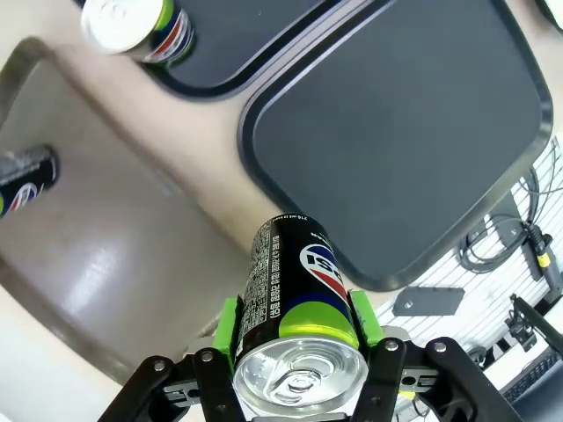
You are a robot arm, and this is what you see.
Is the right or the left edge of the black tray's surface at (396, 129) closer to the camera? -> left
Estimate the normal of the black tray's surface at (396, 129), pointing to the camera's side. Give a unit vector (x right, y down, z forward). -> (0.08, 0.35, -0.93)
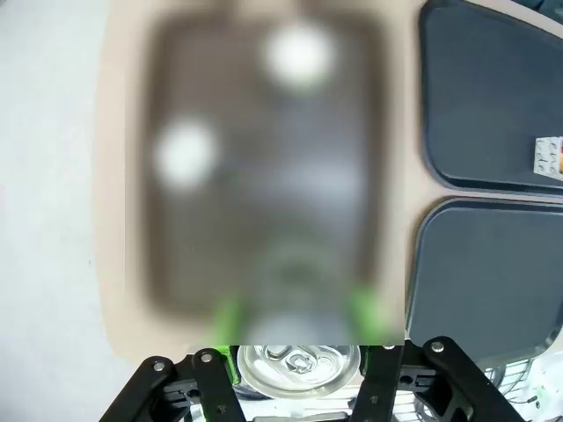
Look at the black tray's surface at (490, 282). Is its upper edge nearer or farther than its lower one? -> nearer
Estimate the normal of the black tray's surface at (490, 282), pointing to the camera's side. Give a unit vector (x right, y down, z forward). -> (-0.03, 0.14, -0.99)
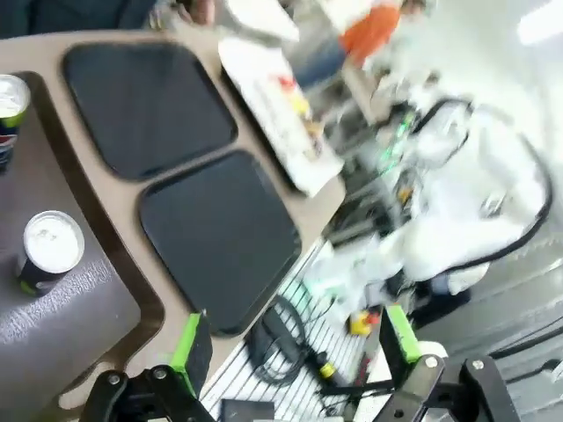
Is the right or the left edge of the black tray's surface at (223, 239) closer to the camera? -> left
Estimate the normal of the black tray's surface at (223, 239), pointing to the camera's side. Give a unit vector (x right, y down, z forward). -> (0.77, -0.35, -0.54)
